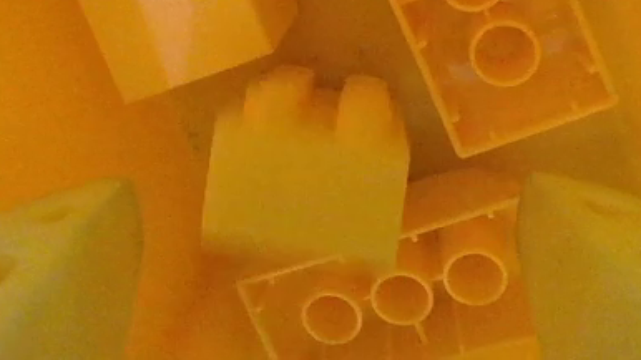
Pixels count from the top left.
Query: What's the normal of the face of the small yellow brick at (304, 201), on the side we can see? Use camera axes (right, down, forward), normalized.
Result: [-0.04, 0.40, -0.92]
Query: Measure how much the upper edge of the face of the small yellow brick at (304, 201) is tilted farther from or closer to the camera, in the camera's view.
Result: Closer by 25 deg
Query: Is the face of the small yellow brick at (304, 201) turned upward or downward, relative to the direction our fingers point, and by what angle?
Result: Up by 21 deg
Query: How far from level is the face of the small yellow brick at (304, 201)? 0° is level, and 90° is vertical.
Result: 6 deg
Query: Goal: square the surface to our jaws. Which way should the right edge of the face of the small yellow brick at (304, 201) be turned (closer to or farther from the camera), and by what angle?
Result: Turn it farther from the camera by 2 deg
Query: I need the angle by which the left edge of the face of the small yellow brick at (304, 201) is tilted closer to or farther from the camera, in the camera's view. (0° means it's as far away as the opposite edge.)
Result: Farther by 4 deg
